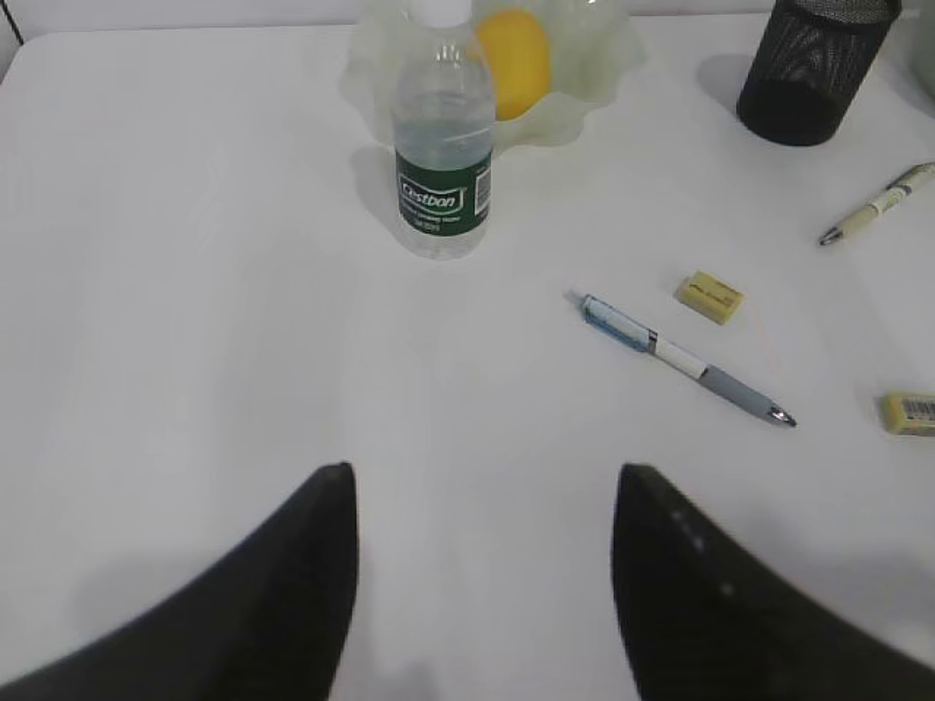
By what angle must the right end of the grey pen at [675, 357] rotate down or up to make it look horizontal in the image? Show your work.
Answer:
Ends: right [795, 426]; left [567, 294]
Result: turn it up by 30 degrees
